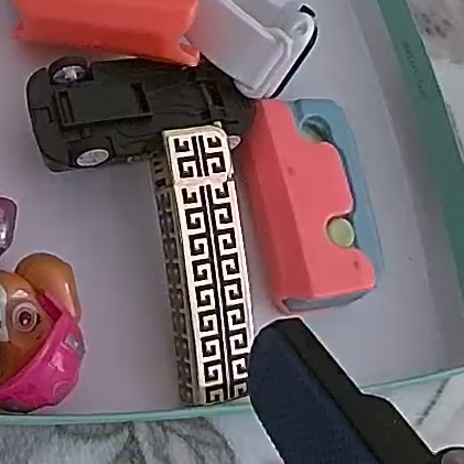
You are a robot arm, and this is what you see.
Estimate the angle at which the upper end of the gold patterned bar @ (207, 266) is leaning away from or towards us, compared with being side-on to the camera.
4° towards.
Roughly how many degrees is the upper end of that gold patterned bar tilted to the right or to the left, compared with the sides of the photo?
7° left.
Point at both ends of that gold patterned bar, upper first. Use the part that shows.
(187, 127) and (220, 404)
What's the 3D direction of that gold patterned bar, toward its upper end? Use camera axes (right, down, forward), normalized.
x=-0.15, y=-0.99, z=-0.02
